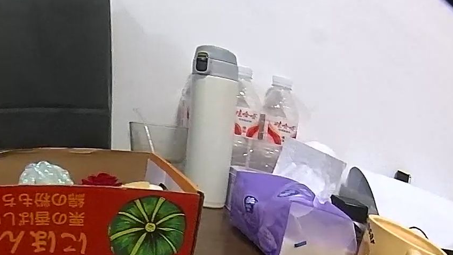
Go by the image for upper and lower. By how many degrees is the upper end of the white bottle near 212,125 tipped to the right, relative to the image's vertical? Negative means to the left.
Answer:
4
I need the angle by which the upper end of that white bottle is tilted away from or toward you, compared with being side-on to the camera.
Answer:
Toward me by 4 degrees
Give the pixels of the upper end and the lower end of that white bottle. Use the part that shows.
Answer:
215,46 and 204,206
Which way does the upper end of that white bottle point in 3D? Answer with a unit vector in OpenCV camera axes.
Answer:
[0.13, -0.99, -0.06]
